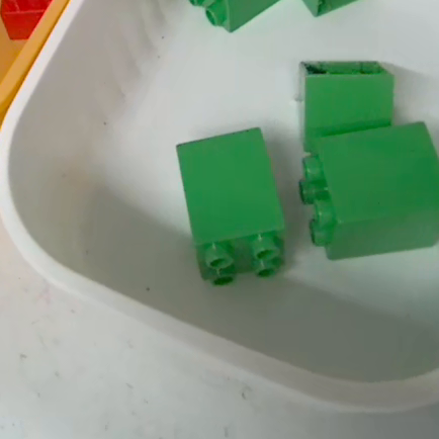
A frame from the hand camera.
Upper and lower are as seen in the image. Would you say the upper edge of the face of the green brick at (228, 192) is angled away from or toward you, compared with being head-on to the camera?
Away.
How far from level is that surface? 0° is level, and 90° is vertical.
2 degrees.
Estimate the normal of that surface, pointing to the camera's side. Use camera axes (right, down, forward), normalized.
[-0.08, -0.43, -0.90]
